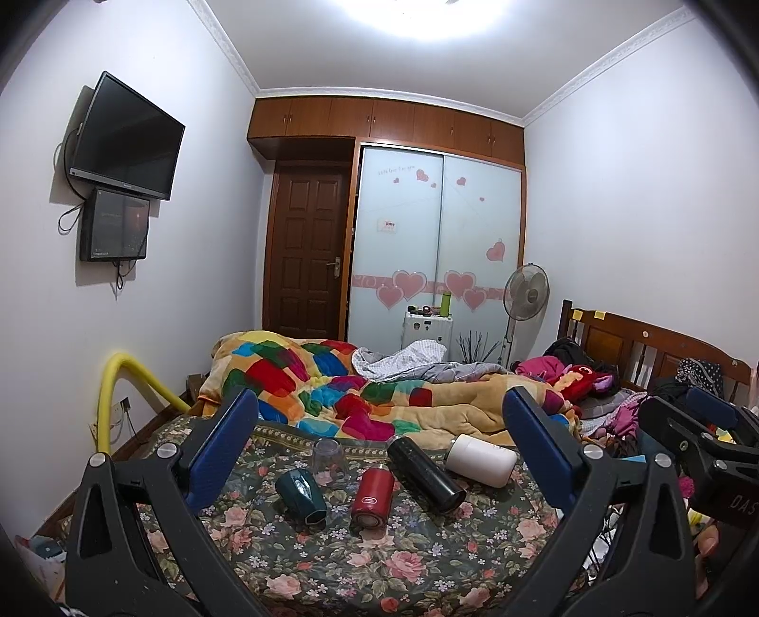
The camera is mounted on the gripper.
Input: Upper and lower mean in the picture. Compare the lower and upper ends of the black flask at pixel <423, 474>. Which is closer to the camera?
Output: the lower end
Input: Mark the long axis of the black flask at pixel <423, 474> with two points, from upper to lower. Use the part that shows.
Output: <390, 437> and <456, 508>
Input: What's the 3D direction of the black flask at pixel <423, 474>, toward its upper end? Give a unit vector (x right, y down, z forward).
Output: (-0.43, -0.21, 0.88)
